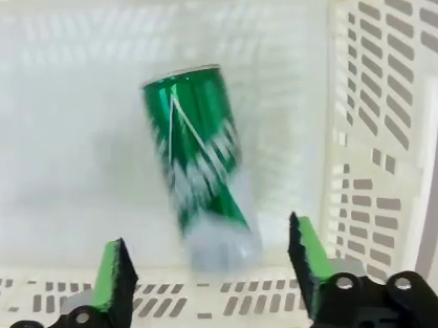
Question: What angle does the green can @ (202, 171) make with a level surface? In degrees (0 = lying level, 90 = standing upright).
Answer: 3 deg.

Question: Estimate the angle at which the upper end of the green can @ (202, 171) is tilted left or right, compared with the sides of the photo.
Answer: 14 deg left.

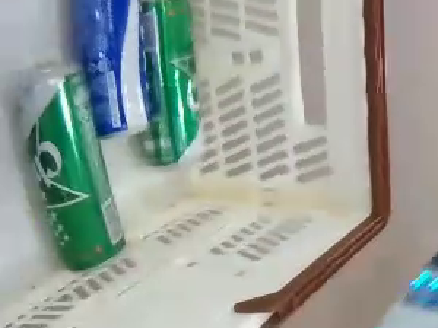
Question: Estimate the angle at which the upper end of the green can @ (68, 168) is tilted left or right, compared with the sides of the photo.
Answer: 15 deg left.

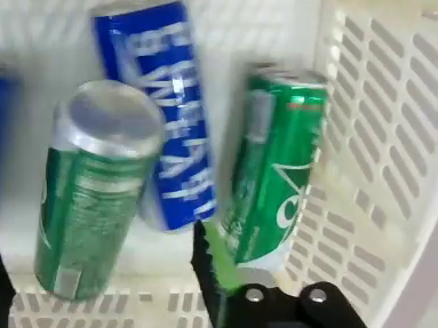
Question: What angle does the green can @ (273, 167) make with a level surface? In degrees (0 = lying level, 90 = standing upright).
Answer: 3 deg.

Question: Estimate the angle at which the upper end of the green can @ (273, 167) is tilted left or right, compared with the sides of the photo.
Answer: 11 deg right.

